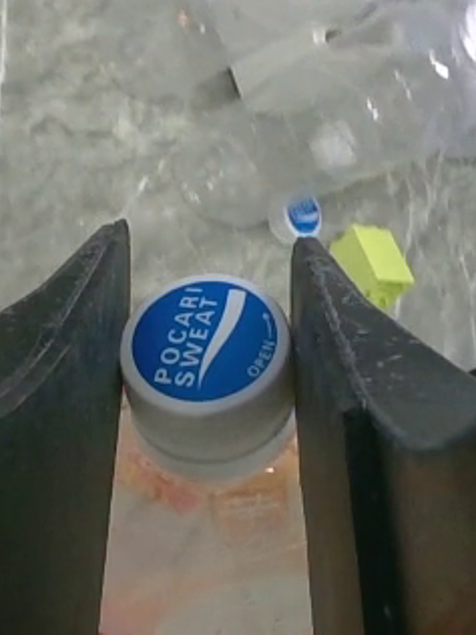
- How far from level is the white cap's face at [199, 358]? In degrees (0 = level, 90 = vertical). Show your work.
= Normal (right, down, forward): x=-0.07, y=-0.64, z=-0.76
Up: x=0.59, y=-0.10, z=-0.80
Result: 51 degrees
